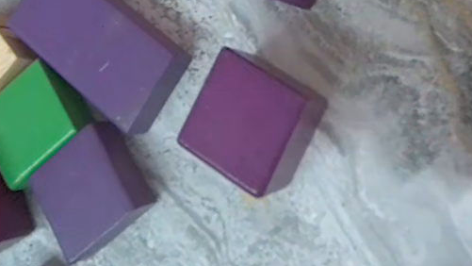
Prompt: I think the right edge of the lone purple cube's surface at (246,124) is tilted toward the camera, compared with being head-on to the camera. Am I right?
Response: yes

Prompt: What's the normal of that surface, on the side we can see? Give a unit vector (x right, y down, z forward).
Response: [-0.33, 0.00, -0.95]

